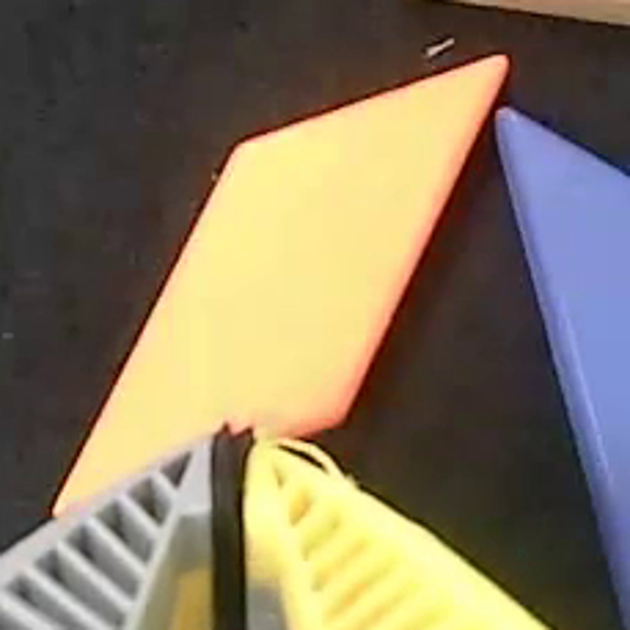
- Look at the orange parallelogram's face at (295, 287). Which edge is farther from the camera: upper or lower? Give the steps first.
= Normal (right, down, forward): [-0.05, -0.17, -0.98]
Result: the upper edge
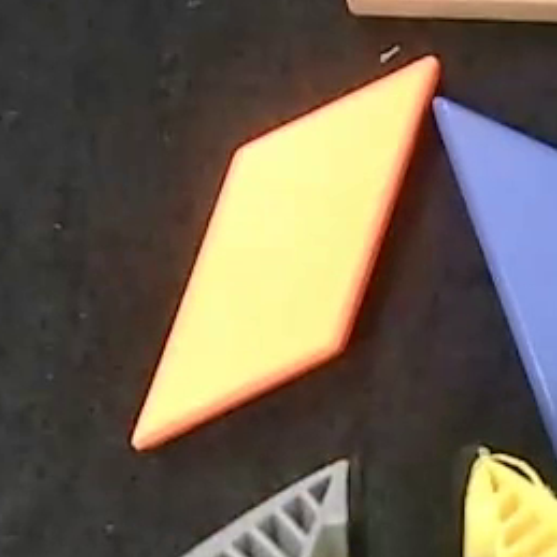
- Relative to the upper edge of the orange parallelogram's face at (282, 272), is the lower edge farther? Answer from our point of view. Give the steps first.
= Normal (right, down, forward): [-0.20, -0.15, -0.97]
Result: no
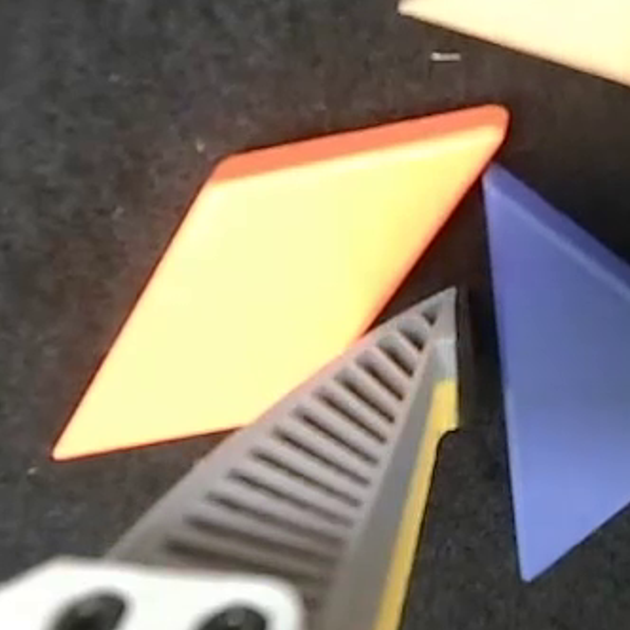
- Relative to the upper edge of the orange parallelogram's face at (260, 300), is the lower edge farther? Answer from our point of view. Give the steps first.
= Normal (right, down, forward): [-0.18, 0.56, -0.81]
Result: yes
